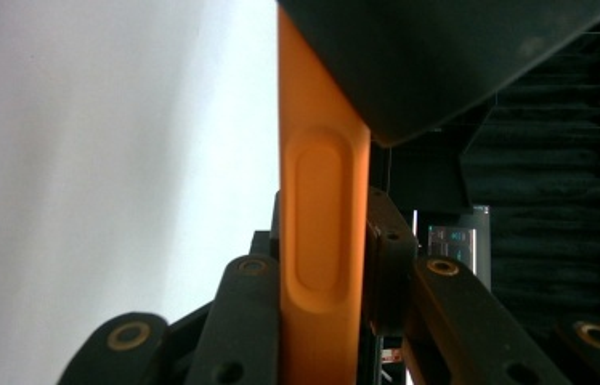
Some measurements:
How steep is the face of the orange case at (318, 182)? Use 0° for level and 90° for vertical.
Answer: 79 deg
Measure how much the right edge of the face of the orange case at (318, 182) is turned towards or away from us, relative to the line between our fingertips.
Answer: 5 deg towards us
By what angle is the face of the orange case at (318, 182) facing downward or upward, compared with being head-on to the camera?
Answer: 15 deg downward
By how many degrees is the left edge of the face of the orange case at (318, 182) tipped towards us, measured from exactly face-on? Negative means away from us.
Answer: -1
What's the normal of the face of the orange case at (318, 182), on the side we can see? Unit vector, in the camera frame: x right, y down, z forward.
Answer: [-0.07, 0.29, -0.95]
